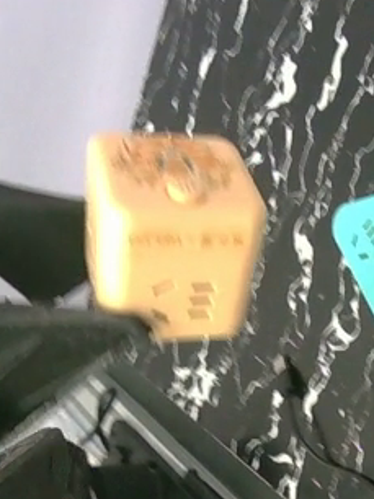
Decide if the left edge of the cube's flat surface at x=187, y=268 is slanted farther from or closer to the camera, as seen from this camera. closer to the camera
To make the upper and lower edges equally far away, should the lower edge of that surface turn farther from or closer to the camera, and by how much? turn it closer to the camera by 37°
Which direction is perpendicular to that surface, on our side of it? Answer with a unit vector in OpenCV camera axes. x=0.18, y=0.57, z=-0.80
